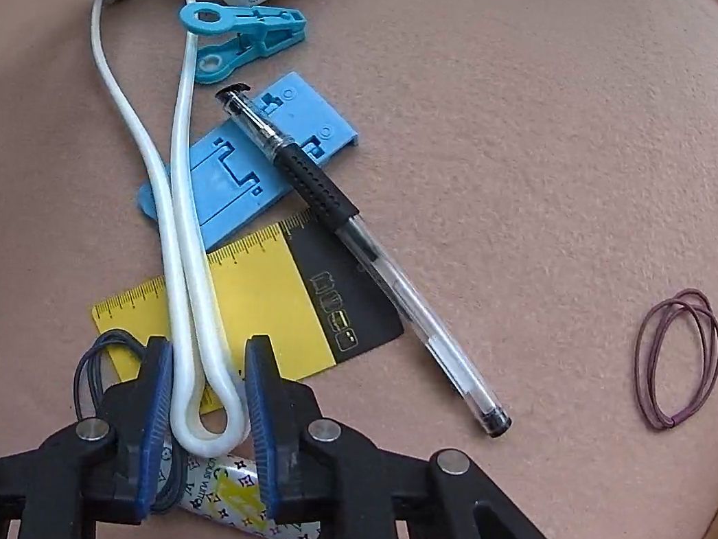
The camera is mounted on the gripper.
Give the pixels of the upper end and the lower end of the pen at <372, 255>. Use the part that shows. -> <222, 88> and <503, 433>
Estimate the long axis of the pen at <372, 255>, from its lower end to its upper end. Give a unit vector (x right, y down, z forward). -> (-0.64, -0.77, 0.04)
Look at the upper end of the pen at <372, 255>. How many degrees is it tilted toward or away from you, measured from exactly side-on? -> Away from me by 4°.
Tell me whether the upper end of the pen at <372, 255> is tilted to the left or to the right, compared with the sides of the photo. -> To the left.
